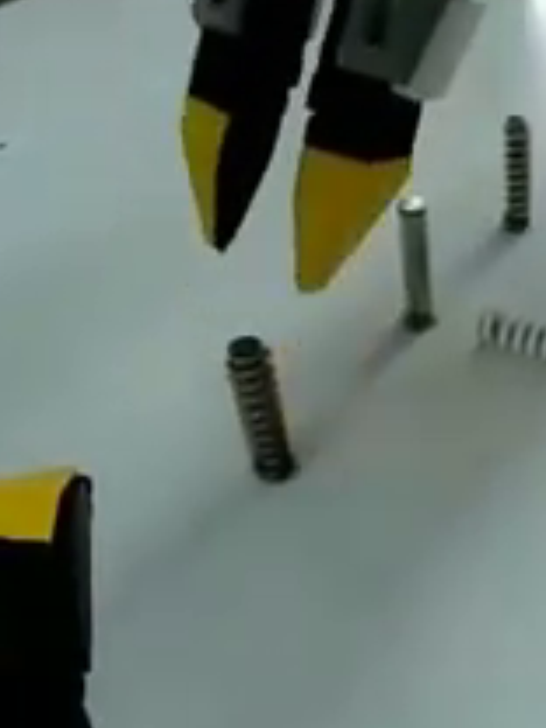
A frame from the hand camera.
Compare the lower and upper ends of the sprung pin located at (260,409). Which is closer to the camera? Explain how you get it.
Ends: upper (243,336); lower (278,482)
Axis, lower to upper (right, down, forward): (-0.14, -0.75, -0.65)
Result: The upper end.
